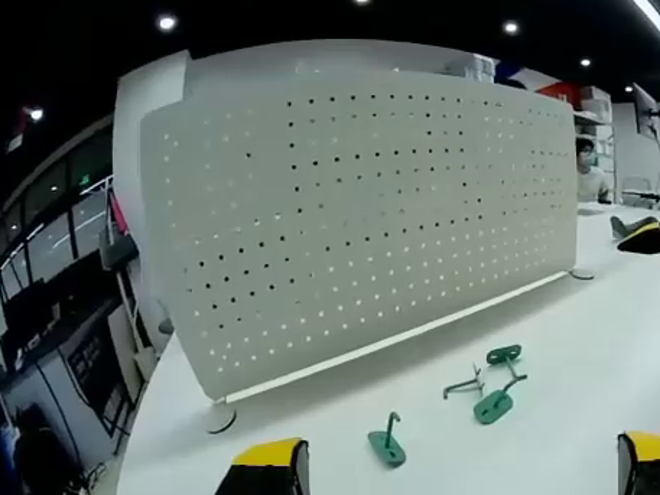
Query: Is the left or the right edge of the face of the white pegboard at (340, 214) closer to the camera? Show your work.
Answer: Normal (right, down, forward): (0.21, 0.13, -0.97)
Result: left
